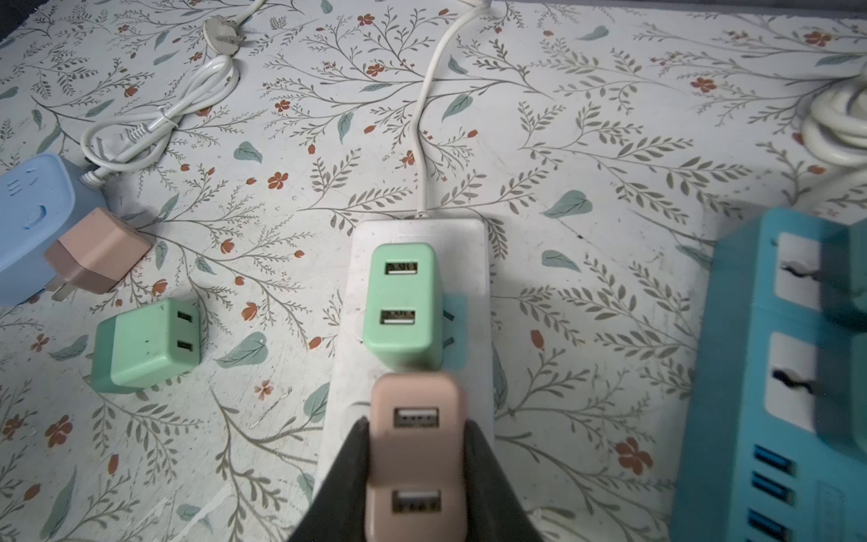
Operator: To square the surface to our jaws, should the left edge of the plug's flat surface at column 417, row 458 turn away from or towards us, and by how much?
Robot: 0°
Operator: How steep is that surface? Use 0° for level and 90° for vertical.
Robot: 10°
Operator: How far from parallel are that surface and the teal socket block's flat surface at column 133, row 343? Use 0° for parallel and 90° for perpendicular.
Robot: 8°
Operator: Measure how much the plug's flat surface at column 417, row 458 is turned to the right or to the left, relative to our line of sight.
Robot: 1° to the right
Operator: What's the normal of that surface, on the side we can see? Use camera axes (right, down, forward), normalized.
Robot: x=0.06, y=-0.31, z=-0.95
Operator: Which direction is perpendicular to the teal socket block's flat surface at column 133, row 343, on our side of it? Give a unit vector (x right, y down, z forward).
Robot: x=-0.05, y=-0.40, z=-0.91
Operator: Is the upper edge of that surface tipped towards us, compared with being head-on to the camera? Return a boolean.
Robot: False
